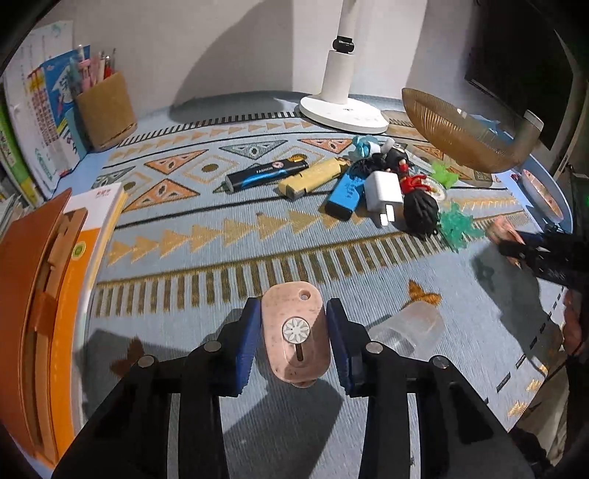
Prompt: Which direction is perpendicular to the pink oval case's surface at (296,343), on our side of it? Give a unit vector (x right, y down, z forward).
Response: x=-0.05, y=-0.36, z=-0.93

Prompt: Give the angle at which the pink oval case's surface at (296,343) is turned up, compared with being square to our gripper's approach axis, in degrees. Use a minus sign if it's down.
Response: 35

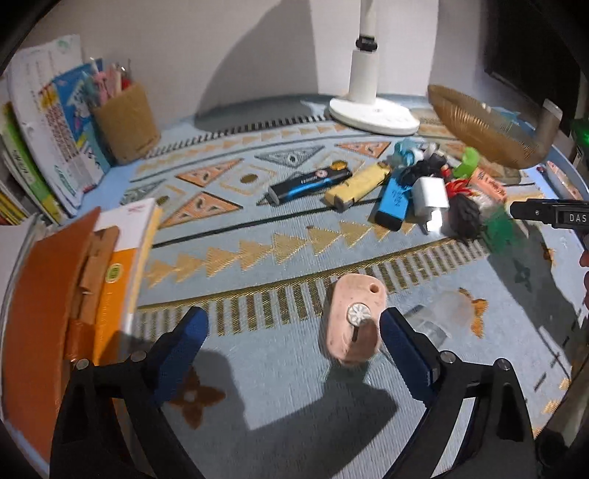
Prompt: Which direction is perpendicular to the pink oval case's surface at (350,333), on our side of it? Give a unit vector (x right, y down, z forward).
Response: x=-0.07, y=-0.51, z=-0.86

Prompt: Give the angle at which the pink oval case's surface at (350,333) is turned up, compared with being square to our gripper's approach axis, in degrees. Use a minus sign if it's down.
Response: 44

